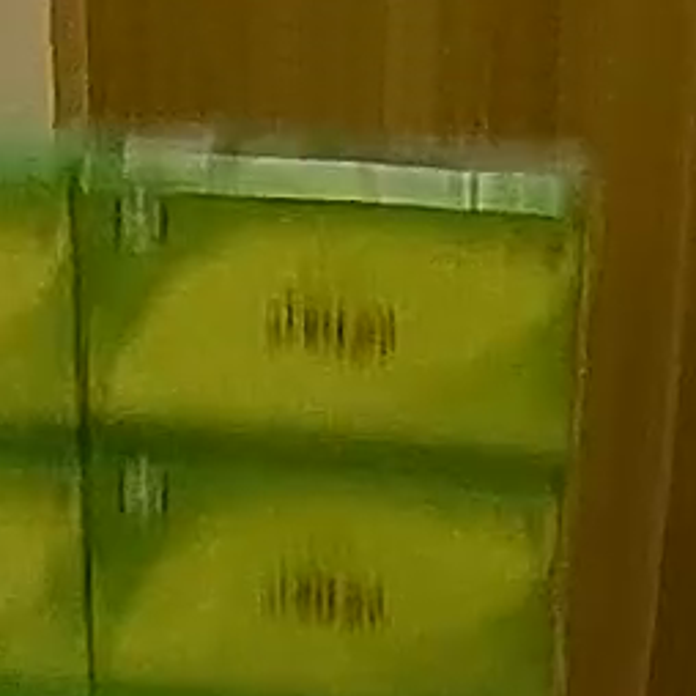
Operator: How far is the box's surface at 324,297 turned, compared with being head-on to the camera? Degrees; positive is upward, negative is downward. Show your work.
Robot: Normal (right, down, forward): x=-0.12, y=0.15, z=-0.98
Result: -7
